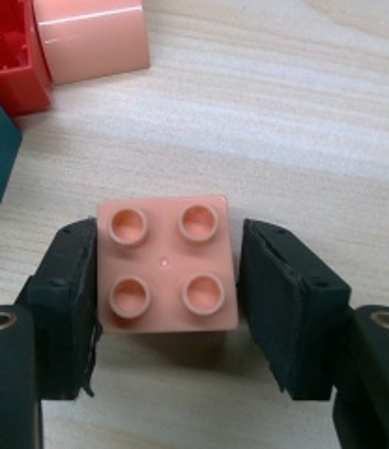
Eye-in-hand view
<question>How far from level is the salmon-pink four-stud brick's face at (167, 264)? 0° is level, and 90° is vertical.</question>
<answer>4°</answer>
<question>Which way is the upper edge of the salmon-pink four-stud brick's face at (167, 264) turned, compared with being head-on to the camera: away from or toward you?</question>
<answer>Away from me</answer>
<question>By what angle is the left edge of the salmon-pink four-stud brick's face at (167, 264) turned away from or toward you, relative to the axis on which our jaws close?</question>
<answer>Away from me by 6°</answer>
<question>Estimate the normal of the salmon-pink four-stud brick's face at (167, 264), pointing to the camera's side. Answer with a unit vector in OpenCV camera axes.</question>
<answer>(0.03, -0.32, -0.95)</answer>
